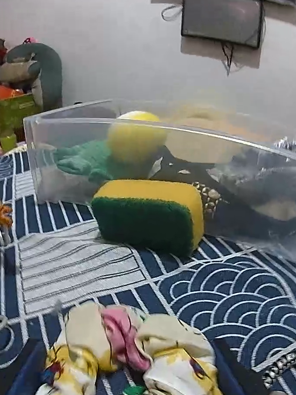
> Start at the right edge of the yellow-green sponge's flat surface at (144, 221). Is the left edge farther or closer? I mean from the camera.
Farther.
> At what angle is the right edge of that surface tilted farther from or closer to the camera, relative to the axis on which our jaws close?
Closer by 24°.
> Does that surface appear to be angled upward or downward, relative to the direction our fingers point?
Down.
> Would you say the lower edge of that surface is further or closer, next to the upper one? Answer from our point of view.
Further.
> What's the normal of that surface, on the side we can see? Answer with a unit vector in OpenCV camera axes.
(-0.35, 0.45, -0.82)
